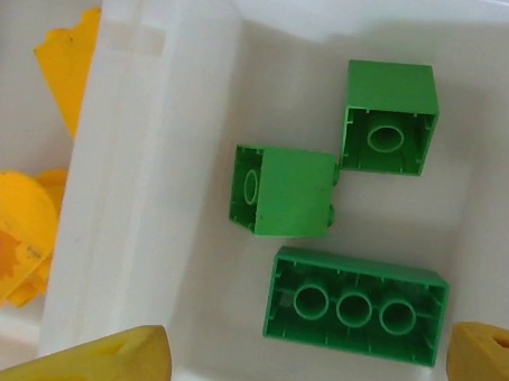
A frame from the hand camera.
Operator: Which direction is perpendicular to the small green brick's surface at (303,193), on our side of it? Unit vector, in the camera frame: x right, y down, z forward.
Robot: (0.40, 0.16, -0.90)
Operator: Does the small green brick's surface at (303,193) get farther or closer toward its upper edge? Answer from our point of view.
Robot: Closer.
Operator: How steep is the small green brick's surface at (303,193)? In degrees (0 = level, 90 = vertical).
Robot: 36°.
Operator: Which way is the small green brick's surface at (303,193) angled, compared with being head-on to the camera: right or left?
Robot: Right.
